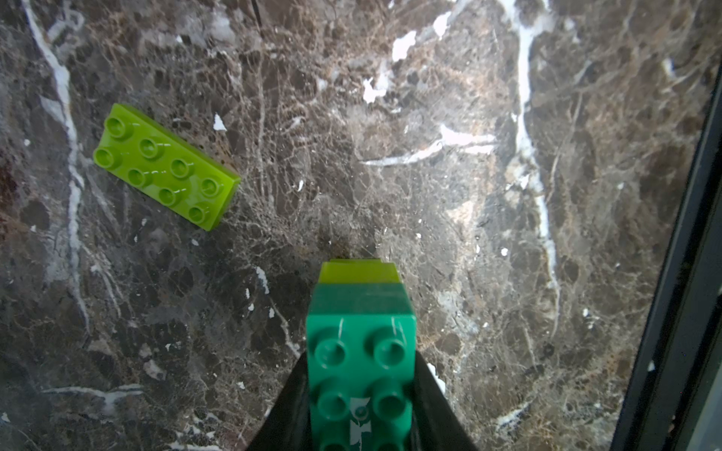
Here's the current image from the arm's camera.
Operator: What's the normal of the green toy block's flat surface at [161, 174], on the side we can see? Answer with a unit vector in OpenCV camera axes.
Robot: x=0.06, y=0.27, z=-0.96
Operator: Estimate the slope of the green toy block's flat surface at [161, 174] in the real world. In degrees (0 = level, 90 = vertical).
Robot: 3°
